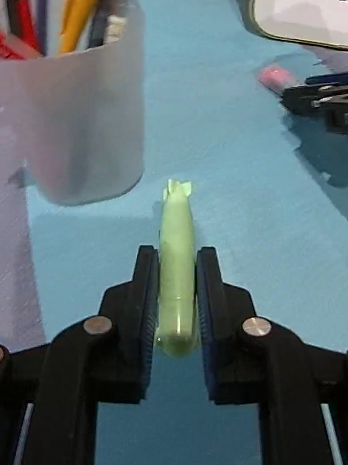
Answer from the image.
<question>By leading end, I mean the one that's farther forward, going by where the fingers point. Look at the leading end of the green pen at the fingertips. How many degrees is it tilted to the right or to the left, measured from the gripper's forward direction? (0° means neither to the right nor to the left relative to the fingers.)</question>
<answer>Left by 1°</answer>
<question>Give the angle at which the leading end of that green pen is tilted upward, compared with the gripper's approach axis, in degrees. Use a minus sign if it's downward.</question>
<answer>28</answer>
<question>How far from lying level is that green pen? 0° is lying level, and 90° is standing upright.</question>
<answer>8°</answer>
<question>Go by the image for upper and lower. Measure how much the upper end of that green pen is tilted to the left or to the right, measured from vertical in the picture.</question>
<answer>Left by 1°</answer>
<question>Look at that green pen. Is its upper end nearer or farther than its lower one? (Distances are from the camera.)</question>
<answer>Farther</answer>
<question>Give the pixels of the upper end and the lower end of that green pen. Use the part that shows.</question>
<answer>(176, 179) and (179, 355)</answer>
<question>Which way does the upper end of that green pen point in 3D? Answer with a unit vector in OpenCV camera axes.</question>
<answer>[-0.01, -0.80, 0.60]</answer>
